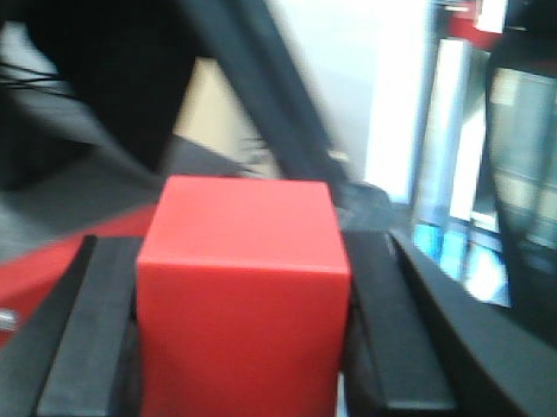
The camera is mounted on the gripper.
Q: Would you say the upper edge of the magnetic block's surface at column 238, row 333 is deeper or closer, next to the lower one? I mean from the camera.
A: closer
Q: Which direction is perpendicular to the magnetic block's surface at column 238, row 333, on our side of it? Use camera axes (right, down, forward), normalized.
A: (0.06, 0.40, -0.91)
